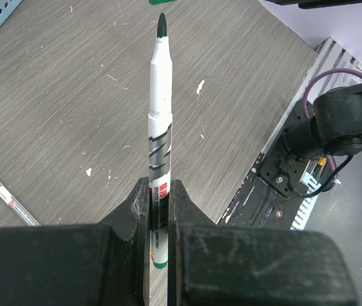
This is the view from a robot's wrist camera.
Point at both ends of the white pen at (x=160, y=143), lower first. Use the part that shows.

(x=158, y=268) and (x=162, y=13)

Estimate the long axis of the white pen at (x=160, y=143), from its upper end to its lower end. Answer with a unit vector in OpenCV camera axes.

x=-0.05, y=0.88, z=0.48

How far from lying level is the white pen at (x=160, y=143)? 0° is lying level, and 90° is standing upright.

44 degrees

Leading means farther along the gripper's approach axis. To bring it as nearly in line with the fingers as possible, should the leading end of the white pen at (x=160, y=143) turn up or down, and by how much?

turn it 69 degrees down

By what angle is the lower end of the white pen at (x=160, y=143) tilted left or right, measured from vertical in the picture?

1 degree left

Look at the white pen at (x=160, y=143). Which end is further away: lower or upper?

the lower end

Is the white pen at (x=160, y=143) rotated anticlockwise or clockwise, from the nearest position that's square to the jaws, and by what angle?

0 degrees

